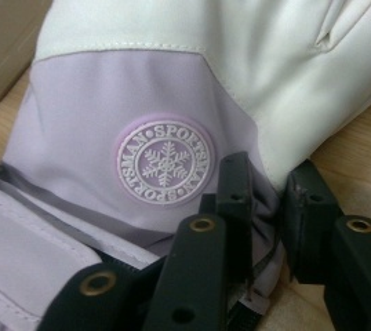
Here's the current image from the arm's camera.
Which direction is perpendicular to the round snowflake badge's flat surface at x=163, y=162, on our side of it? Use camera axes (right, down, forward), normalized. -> [-0.01, 0.37, -0.93]
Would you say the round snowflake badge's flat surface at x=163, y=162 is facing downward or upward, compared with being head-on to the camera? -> down
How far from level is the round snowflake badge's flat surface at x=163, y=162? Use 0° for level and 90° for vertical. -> 53 deg
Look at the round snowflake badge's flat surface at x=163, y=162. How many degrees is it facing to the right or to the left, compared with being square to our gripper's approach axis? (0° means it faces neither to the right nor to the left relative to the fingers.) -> right by 8 deg
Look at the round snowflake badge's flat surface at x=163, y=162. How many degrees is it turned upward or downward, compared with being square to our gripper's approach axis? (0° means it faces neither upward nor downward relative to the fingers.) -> down by 4 deg
